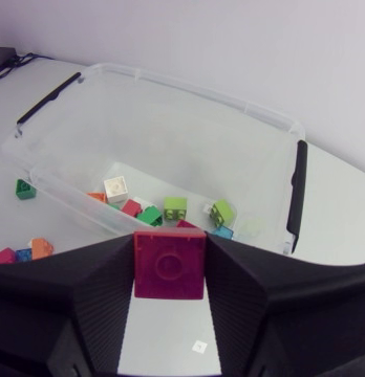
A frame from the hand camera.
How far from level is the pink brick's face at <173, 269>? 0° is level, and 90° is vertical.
39 degrees.
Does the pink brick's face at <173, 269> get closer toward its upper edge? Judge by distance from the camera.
Yes.
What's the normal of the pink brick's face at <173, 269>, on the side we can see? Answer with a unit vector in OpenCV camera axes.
x=0.03, y=0.10, z=-0.99
